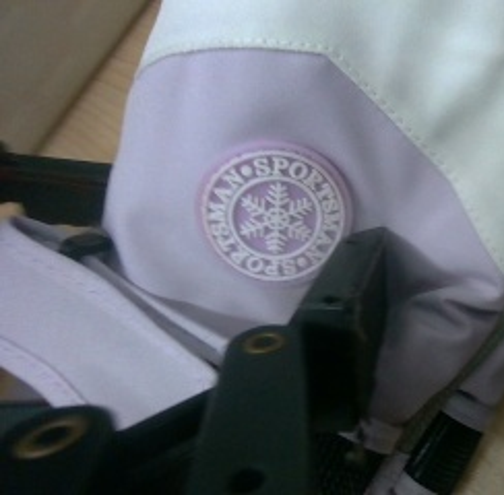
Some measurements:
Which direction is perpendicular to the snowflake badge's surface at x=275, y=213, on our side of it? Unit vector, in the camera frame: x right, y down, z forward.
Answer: x=-0.37, y=0.26, z=-0.89
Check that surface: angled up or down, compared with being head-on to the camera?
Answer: Down
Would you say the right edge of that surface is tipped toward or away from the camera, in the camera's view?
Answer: Toward
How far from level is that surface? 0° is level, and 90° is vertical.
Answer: 40°
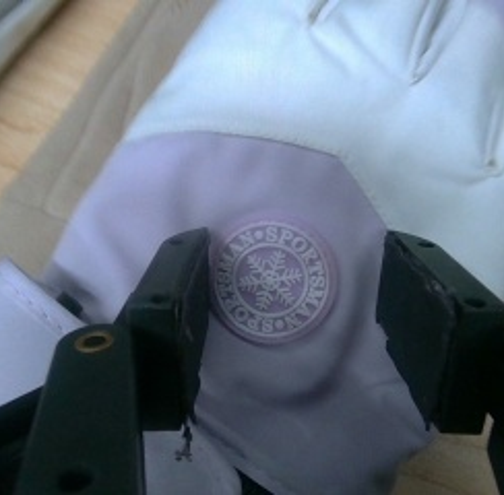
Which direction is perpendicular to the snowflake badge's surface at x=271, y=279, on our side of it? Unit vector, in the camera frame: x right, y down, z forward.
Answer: x=0.03, y=-0.10, z=-0.99
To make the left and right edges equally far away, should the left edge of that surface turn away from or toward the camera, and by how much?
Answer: Turn it 4° away from the camera
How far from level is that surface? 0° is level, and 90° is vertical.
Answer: 20°
